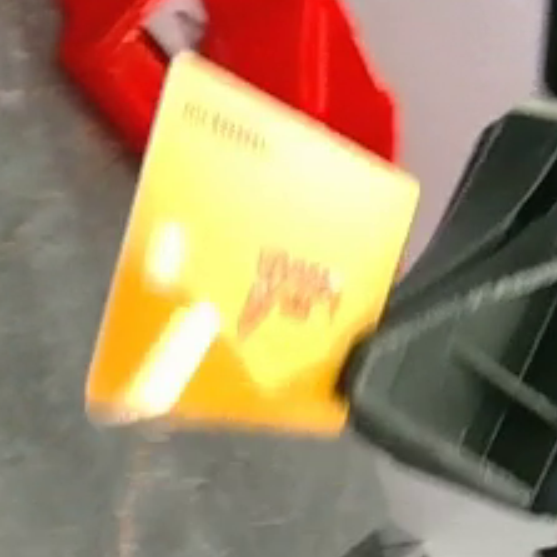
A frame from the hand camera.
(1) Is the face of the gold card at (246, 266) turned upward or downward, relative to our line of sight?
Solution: down
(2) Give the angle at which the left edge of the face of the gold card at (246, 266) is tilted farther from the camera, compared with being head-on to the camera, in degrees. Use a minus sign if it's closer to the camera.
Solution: -51
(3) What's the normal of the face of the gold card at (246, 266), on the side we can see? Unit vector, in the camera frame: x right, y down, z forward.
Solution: (0.78, 0.18, -0.60)
